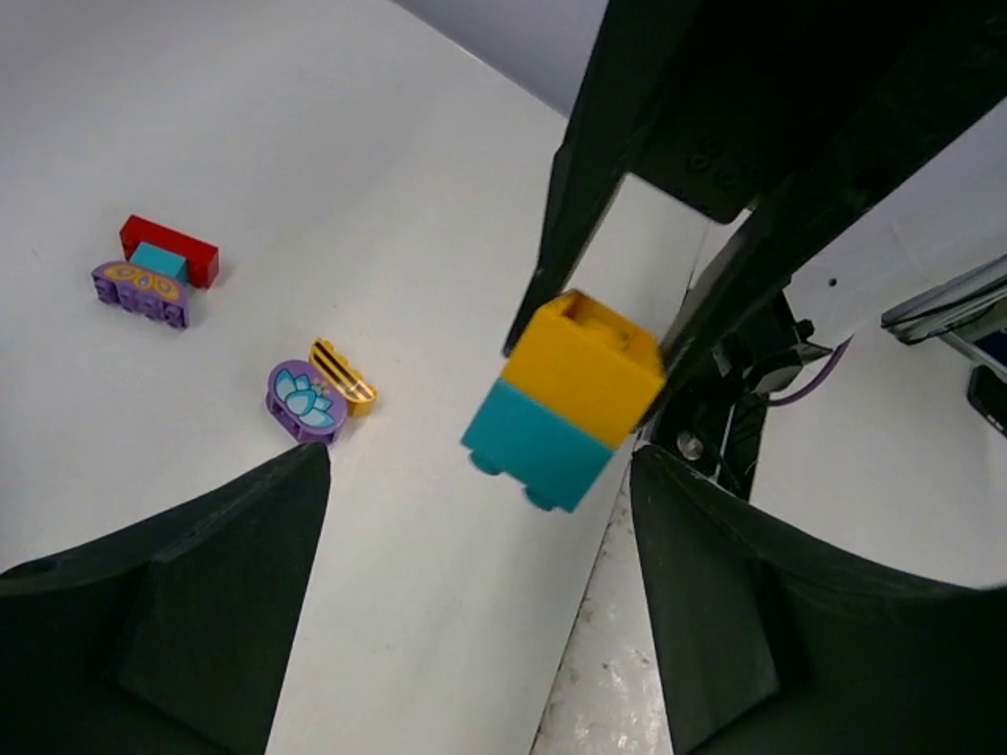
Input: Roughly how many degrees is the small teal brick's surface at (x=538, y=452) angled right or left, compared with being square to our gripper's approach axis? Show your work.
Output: Normal (right, down, forward): [-0.24, 0.27, -0.93]
Fingers: [0.00, -0.76, 0.65]
Result: left by 17 degrees
